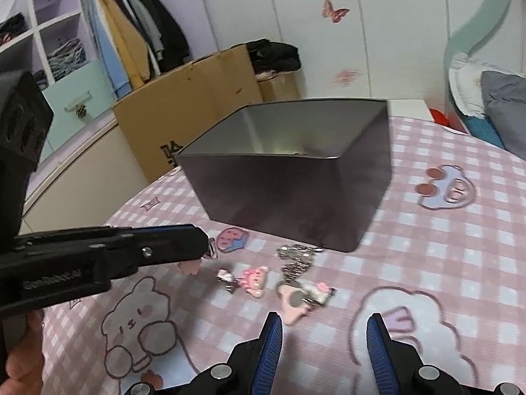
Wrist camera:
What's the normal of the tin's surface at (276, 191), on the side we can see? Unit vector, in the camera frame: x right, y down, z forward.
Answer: [-0.55, 0.61, -0.57]
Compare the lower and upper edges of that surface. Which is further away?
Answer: The lower edge.
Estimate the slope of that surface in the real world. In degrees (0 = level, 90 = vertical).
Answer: 89 deg.
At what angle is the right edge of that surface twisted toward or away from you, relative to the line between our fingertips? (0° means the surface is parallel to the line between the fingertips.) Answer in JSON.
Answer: {"direction": "toward", "degrees": 26}
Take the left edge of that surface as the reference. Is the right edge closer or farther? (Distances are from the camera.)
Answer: Closer.
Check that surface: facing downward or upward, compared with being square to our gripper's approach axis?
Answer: Down.
